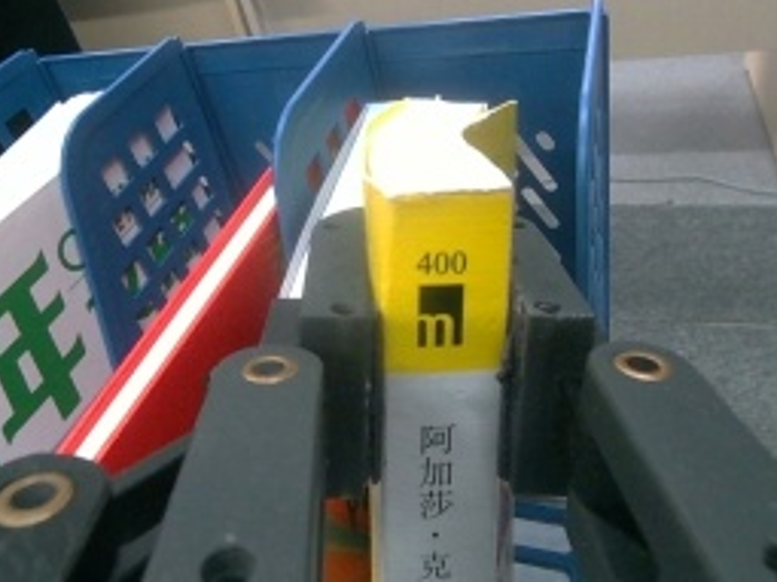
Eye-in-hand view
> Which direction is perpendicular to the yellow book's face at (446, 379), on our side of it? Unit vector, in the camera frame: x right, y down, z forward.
[0.08, 0.35, -0.93]
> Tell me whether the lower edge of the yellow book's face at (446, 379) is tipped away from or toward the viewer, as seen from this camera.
Away.
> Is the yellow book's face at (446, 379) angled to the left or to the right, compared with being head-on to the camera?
Right.
